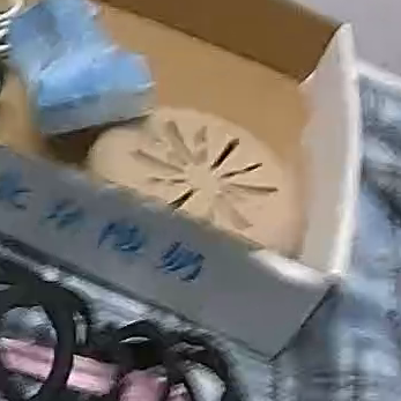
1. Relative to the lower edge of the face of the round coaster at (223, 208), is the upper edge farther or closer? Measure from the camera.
Farther.
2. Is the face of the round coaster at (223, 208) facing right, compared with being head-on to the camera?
Yes.
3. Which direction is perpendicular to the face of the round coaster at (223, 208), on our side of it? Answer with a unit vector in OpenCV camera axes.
(0.39, -0.68, -0.62)
